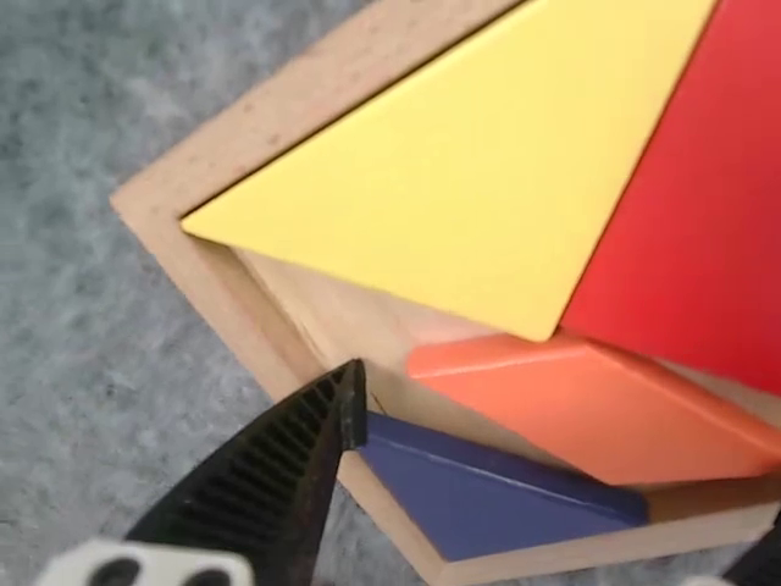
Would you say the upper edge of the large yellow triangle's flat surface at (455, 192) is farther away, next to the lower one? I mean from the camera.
No.
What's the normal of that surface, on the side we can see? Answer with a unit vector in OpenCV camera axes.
x=-0.23, y=0.51, z=-0.83
